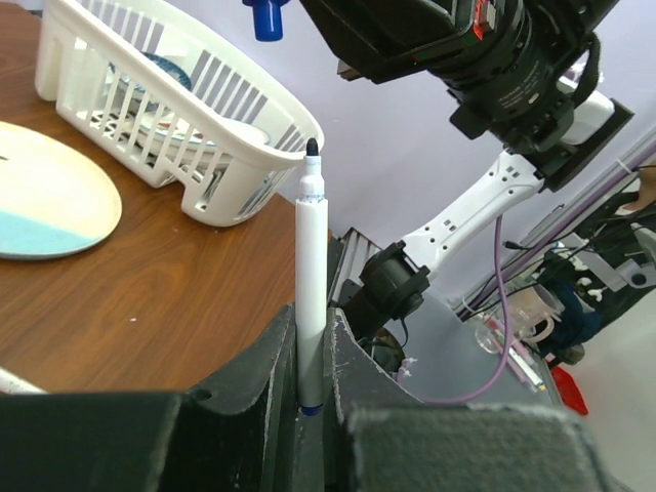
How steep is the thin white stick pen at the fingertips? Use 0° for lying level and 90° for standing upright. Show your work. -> Ends: upper (314, 138); lower (309, 414)
Axis, lower to upper (right, down, forward): [0.03, -0.97, -0.23]
Up: [0.56, -0.68, -0.47]
Result: 52°
